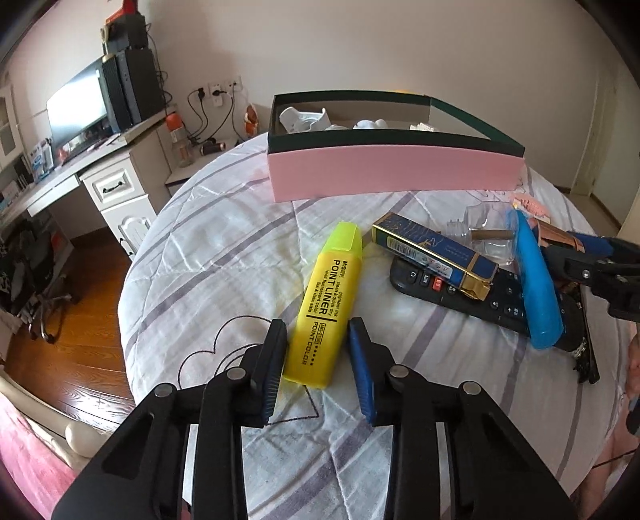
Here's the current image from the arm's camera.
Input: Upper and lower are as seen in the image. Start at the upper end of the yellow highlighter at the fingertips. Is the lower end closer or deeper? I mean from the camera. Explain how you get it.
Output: Ends: lower (301, 385); upper (350, 222)
Axis, upper to lower (right, down, forward): [-0.27, 0.76, -0.59]
Result: closer
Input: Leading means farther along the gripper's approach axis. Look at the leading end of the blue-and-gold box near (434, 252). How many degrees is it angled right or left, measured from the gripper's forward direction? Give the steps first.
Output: Ends: left (374, 220); right (491, 287)
Axis, right to left (right, down, forward): [-0.67, -0.47, 0.57]
Fingers: [-0.04, -0.25, 0.97]
Result: left by 43°
